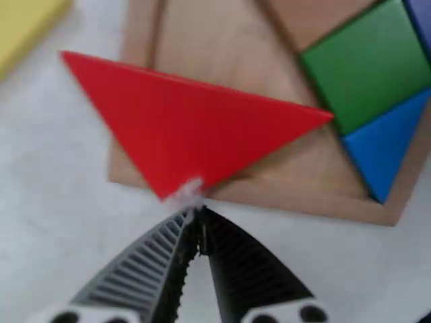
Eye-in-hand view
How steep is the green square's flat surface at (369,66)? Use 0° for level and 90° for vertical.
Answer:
1 degree
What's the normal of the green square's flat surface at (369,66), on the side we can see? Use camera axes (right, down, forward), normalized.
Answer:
[-0.04, 0.31, -0.95]
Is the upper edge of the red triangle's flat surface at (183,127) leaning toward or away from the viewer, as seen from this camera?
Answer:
toward
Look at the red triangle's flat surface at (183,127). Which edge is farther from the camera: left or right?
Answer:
left
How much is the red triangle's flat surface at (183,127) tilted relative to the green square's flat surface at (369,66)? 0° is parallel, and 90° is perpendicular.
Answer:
4 degrees
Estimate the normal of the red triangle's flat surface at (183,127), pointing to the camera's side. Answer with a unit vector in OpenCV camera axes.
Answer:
[-0.09, 0.35, -0.93]
